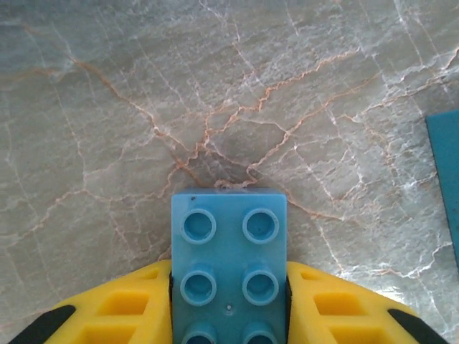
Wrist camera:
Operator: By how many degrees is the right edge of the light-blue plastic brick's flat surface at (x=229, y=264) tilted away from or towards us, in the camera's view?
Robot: Away by 2°
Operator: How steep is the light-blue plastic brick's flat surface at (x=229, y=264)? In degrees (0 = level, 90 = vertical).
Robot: 1°
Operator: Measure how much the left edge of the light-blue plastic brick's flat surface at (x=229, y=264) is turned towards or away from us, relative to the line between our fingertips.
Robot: Towards by 3°
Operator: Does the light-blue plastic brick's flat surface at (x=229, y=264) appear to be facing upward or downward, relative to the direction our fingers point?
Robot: Up
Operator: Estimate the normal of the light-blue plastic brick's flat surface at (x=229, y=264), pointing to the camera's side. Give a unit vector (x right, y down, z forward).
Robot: x=0.04, y=0.02, z=-1.00
